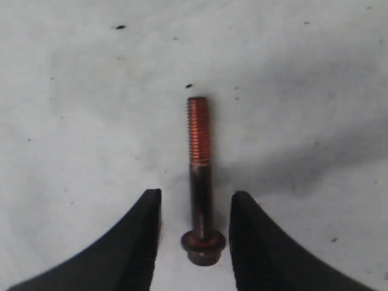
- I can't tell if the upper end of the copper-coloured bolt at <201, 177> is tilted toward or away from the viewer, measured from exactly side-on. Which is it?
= Toward.
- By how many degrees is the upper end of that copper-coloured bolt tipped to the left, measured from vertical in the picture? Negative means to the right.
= 2
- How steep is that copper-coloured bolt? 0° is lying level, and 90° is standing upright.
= 6 degrees.
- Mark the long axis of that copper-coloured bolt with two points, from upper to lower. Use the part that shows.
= <198, 96> and <204, 266>
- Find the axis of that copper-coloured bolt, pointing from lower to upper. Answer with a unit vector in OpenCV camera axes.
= (-0.04, -0.99, -0.14)
